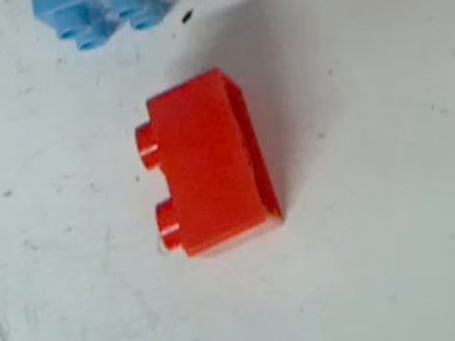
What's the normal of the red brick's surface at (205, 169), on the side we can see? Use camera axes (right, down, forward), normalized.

[-0.19, -0.04, -0.98]

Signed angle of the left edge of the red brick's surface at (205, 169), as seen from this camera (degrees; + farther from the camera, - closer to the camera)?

12

